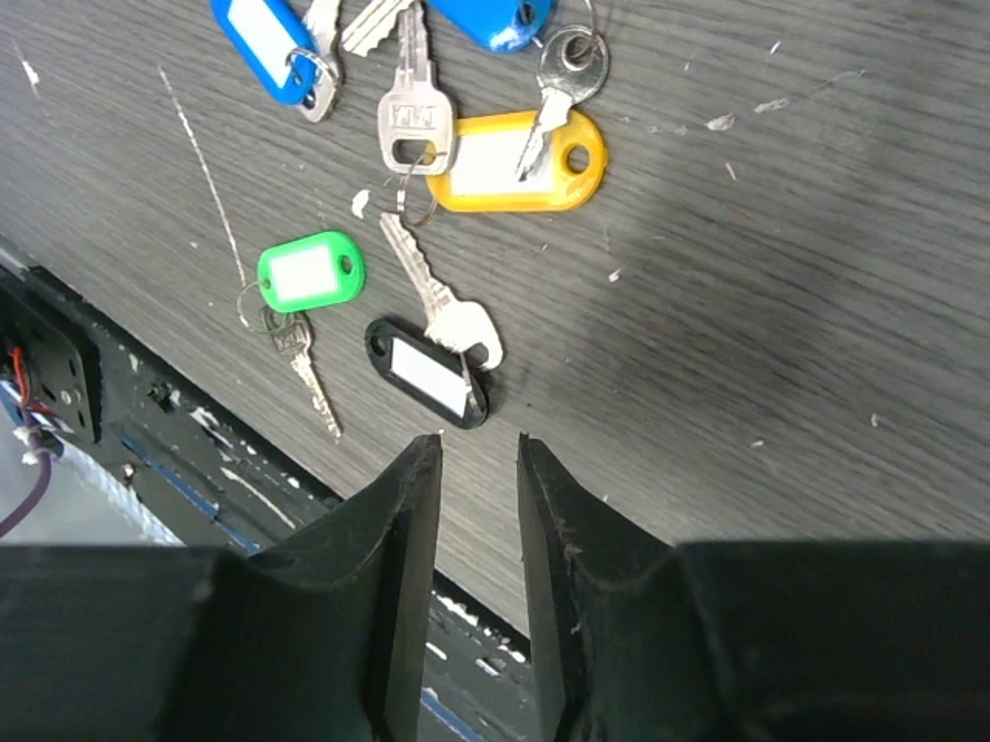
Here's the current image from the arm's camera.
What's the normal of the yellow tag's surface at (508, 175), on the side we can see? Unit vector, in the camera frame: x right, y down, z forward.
x=-0.55, y=0.30, z=-0.78

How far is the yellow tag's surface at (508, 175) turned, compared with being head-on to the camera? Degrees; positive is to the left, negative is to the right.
32

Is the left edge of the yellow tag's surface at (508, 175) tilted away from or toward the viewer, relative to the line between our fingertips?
away

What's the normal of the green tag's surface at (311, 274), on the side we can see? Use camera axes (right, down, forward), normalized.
x=-0.50, y=0.31, z=-0.81

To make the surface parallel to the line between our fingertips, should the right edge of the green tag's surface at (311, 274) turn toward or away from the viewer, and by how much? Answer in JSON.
{"turn": "away", "degrees": 31}

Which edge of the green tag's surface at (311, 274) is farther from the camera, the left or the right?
left

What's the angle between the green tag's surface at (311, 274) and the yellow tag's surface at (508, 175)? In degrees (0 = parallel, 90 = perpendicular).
3 degrees

